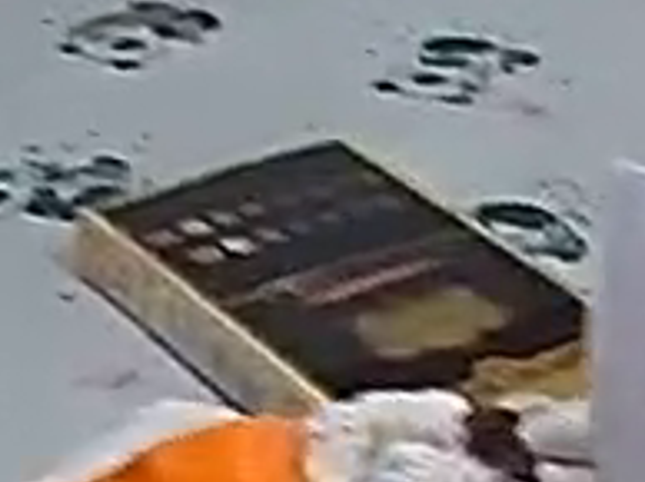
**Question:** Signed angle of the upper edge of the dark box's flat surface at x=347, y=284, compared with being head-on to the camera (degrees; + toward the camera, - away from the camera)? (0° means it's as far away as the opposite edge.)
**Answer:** -59

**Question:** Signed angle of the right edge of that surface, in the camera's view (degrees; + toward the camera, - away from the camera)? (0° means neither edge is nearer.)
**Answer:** -4

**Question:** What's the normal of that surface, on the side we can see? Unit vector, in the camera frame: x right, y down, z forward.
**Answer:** x=0.03, y=-0.87, z=-0.50

